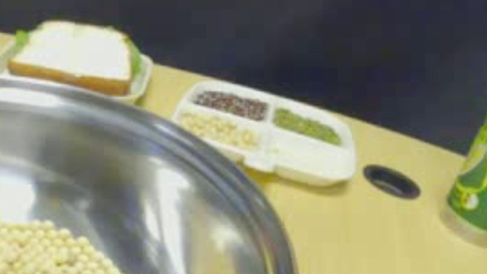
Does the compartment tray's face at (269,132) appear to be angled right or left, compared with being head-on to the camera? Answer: right
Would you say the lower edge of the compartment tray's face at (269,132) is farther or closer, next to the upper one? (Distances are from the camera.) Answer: closer
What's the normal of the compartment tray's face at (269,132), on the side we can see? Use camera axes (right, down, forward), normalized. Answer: x=0.27, y=-0.88, z=-0.40
